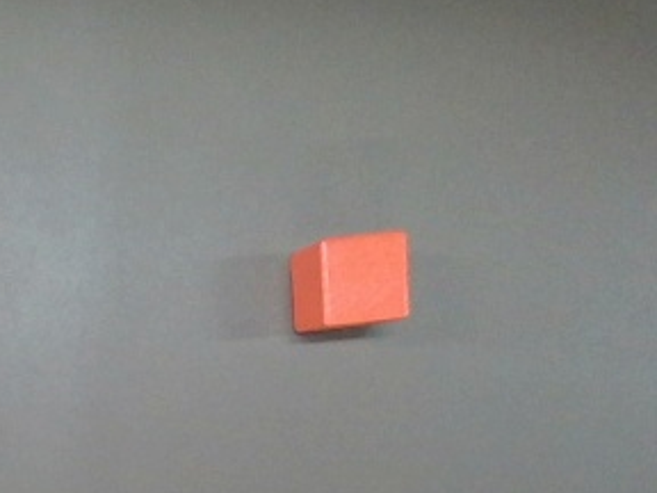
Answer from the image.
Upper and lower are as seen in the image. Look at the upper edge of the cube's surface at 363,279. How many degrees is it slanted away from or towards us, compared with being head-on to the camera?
5° away

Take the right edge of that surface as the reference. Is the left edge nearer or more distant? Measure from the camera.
nearer

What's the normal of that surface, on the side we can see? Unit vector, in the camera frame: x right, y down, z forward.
(0.34, -0.11, -0.93)

